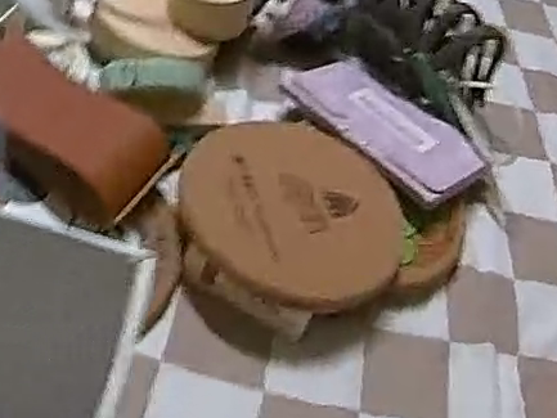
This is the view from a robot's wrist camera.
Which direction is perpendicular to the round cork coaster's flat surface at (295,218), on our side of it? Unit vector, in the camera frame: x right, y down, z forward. (0.28, -0.69, -0.67)
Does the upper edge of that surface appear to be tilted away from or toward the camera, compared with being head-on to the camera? Away
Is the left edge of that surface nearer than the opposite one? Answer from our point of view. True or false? True
